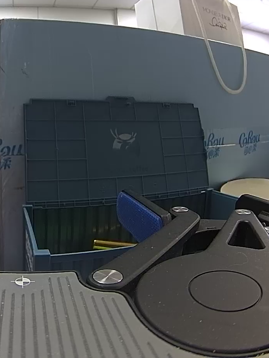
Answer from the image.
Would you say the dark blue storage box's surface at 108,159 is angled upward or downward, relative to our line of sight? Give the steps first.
Normal (right, down, forward): [0.43, -0.09, -0.90]
Result: upward
